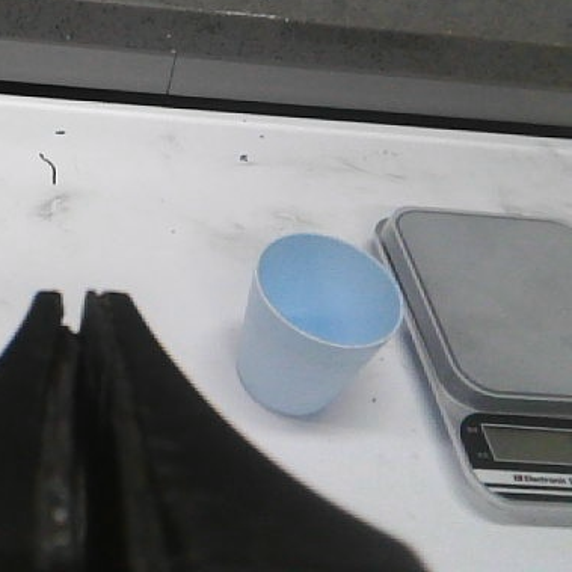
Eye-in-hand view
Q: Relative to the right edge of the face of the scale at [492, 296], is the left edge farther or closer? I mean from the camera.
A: closer
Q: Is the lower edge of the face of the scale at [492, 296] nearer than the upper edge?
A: yes
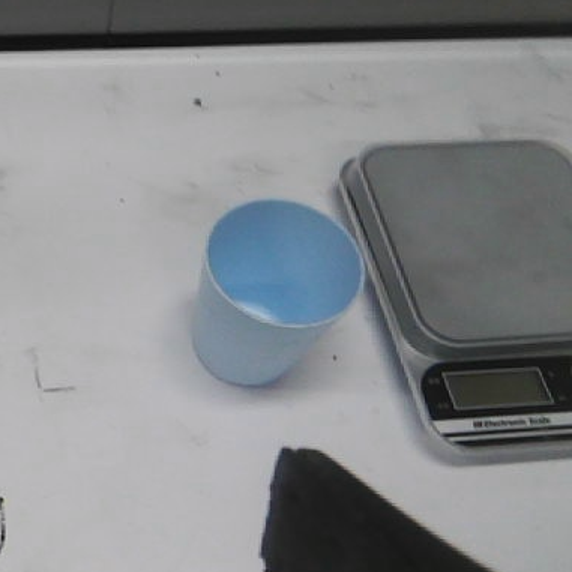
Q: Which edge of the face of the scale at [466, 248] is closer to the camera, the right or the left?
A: the left edge
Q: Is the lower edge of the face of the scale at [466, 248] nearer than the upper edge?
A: yes
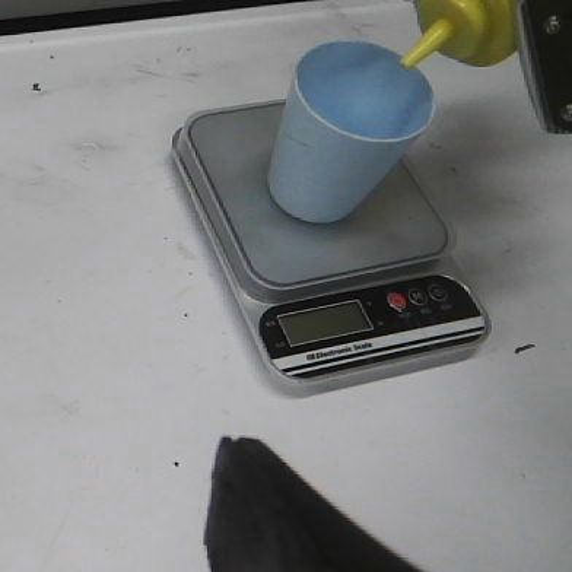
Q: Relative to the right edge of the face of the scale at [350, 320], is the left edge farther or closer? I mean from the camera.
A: closer
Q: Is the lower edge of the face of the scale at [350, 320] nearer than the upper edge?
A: yes
